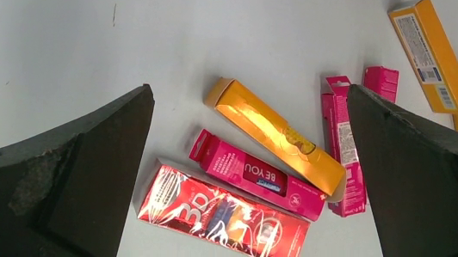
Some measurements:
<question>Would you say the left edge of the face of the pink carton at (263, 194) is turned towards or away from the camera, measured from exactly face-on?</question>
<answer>Towards</answer>
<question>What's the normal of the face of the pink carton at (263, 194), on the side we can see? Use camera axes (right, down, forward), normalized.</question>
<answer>[0.33, 0.09, -0.94]</answer>
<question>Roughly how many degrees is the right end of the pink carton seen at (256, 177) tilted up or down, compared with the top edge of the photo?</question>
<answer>Down by 26 degrees</answer>
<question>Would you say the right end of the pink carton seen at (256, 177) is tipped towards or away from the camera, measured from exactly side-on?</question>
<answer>Away</answer>
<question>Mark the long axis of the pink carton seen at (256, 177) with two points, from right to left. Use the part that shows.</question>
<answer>(322, 209) and (193, 146)</answer>
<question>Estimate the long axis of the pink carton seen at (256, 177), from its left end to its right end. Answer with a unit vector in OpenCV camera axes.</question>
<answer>[0.83, 0.44, 0.33]</answer>
